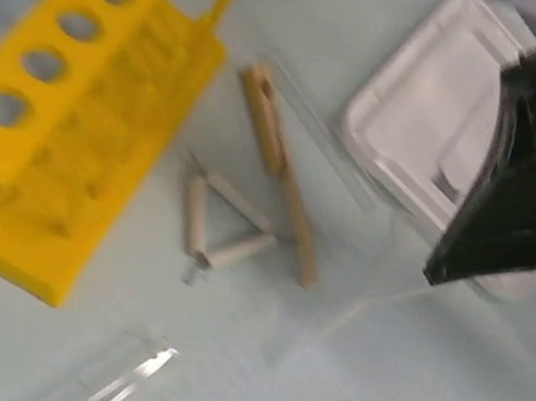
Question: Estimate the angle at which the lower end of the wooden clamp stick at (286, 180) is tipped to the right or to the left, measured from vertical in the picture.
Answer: right by 17 deg

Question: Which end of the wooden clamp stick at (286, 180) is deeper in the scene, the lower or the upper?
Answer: upper

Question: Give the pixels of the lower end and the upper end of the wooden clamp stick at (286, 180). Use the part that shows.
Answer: (317, 284) and (251, 66)

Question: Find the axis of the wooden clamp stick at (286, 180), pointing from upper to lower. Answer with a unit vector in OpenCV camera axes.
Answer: [0.26, 0.88, -0.39]

